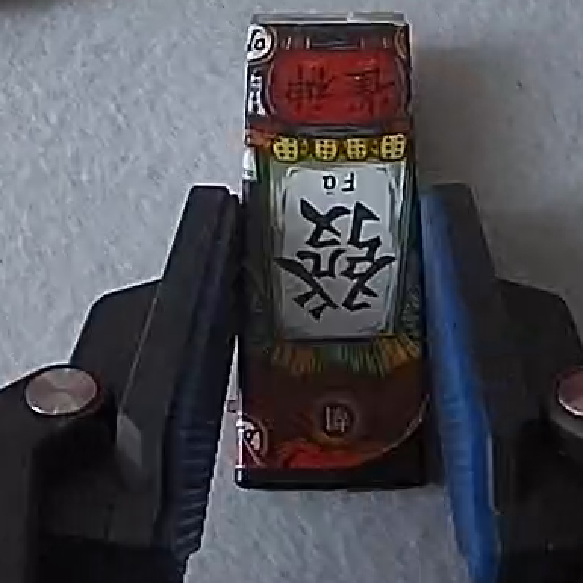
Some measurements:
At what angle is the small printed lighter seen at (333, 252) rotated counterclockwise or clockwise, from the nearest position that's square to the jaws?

CCW by 1°

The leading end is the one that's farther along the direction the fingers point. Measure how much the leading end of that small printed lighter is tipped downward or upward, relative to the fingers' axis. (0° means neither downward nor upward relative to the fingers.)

Up by 47°

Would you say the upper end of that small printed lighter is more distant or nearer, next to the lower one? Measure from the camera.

More distant

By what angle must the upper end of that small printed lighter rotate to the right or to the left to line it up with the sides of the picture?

0°

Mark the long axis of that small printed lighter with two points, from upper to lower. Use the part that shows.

(331, 15) and (334, 488)

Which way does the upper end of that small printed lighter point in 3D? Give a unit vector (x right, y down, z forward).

[0.01, -0.99, 0.16]

